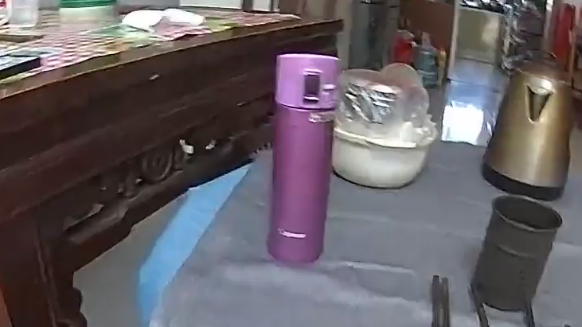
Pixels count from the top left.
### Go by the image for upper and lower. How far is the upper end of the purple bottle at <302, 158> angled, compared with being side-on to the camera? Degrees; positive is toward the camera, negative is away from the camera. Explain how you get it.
Ends: upper <308, 53>; lower <294, 263>
Axis, lower to upper (right, down, forward): [0.05, -0.92, -0.39]
Result: 23

